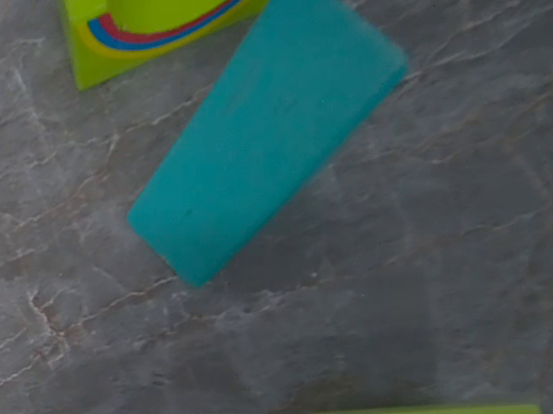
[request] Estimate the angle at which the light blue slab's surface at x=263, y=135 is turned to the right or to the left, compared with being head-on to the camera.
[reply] left by 19 deg
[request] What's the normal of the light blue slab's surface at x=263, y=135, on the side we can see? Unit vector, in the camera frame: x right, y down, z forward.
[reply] (-0.29, 0.20, -0.93)
